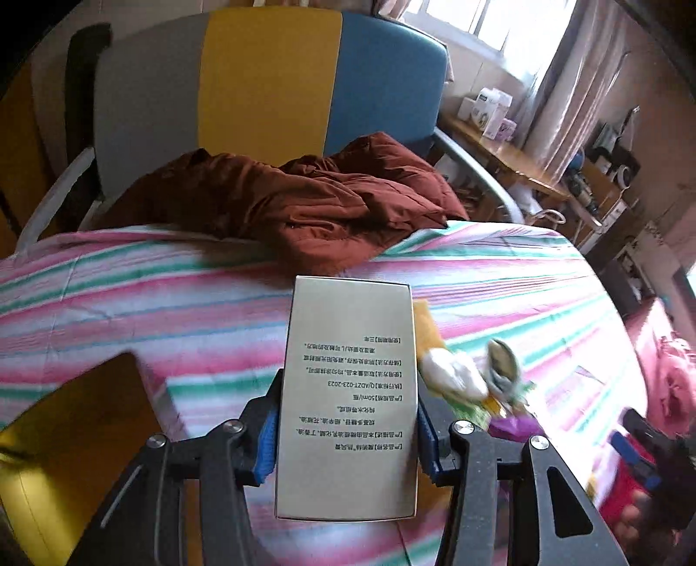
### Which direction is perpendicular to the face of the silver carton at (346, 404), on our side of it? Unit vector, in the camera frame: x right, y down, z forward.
(0.11, -0.54, -0.84)

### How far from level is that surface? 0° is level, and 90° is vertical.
8°

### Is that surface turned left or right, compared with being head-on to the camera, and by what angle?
right by 6°

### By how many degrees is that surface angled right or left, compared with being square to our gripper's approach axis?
right by 7°

